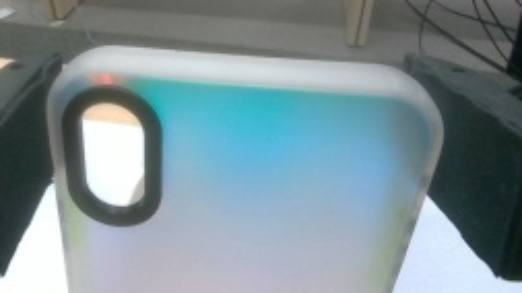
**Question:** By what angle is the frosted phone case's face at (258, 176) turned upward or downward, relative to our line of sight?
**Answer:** down by 36 degrees

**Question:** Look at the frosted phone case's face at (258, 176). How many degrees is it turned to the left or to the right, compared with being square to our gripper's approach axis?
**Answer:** left by 4 degrees

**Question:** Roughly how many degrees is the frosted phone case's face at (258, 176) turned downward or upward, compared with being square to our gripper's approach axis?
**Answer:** down by 2 degrees

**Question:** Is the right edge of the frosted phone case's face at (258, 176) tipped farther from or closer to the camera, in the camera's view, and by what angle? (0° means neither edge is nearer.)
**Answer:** farther by 4 degrees

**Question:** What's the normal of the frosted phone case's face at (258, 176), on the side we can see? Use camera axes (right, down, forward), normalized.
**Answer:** (0.07, 0.54, -0.84)

